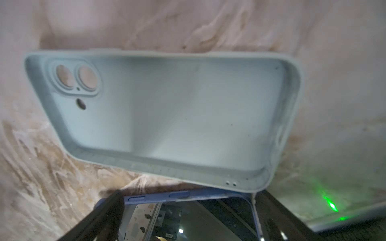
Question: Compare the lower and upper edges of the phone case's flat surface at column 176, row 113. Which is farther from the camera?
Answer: the lower edge

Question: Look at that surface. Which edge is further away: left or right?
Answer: the left edge

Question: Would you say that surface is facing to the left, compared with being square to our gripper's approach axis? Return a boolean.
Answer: true

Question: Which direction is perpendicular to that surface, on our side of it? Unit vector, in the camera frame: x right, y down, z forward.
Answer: x=-0.19, y=0.42, z=-0.89

